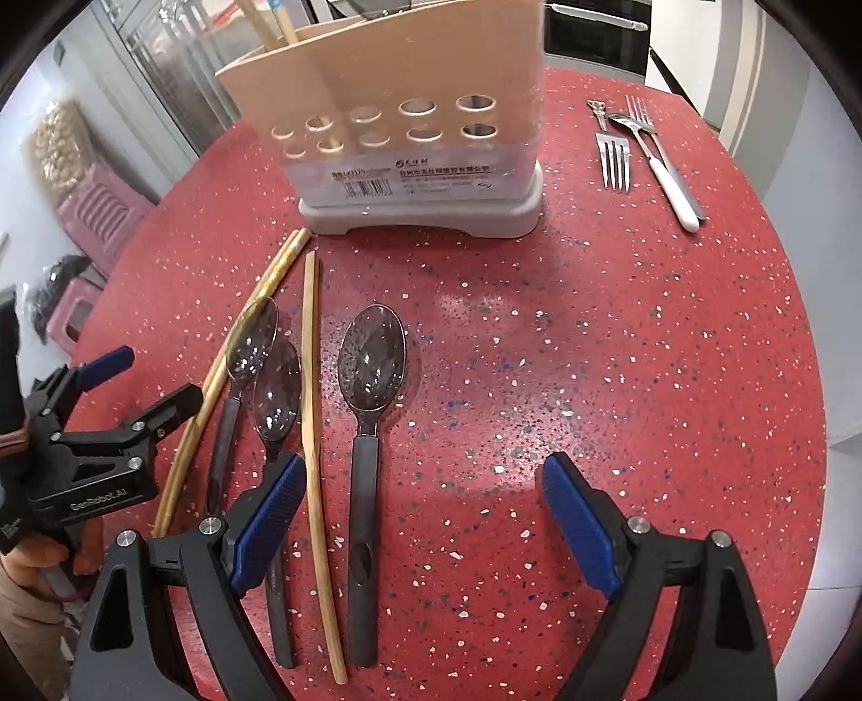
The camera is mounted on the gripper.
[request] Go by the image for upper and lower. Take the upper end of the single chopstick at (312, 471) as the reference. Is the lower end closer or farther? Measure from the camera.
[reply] closer
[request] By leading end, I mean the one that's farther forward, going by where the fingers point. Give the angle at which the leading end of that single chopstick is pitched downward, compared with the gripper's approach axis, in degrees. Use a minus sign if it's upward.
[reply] -51
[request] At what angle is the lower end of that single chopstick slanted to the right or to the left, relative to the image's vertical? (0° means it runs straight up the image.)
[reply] to the right by 4 degrees
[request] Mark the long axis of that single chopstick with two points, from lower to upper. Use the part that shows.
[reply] (345, 684) and (315, 251)
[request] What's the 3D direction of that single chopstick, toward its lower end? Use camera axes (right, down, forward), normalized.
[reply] (0.14, 0.88, -0.45)
